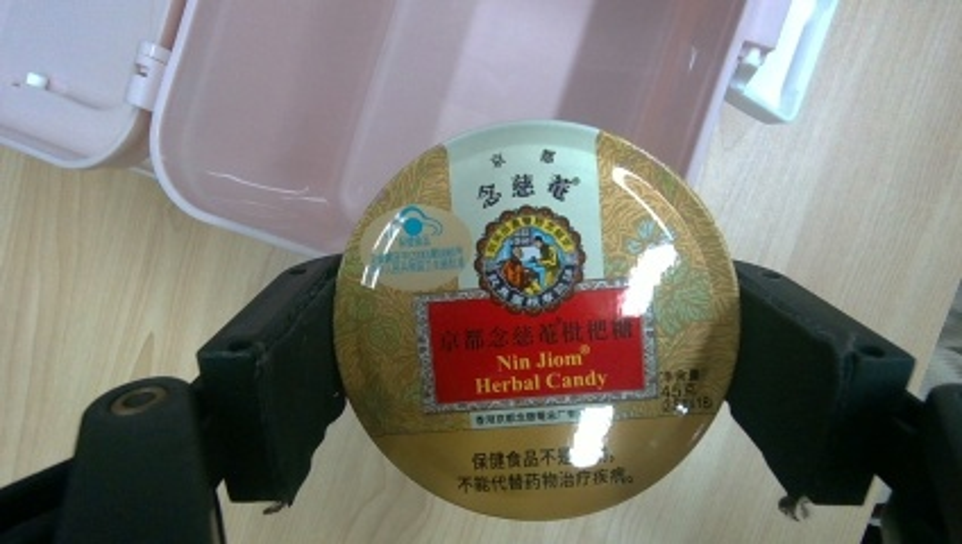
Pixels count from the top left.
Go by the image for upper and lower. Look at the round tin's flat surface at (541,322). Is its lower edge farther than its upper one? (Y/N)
Y

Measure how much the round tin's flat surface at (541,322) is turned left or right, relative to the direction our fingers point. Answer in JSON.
{"direction": "left", "degrees": 2}

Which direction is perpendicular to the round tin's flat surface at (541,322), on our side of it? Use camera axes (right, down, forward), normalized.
x=-0.03, y=0.08, z=-1.00

